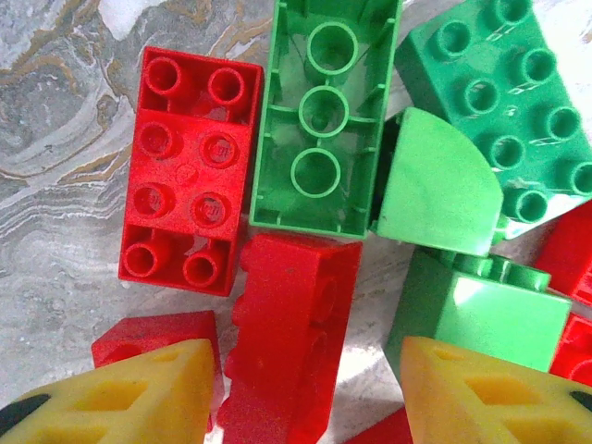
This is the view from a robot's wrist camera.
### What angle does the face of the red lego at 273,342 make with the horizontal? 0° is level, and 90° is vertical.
21°.

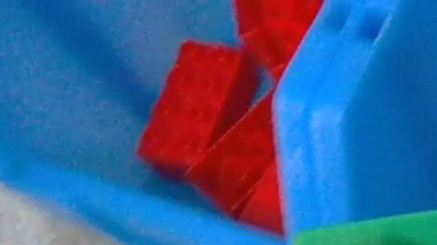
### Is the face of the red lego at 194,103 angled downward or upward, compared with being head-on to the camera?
Upward.

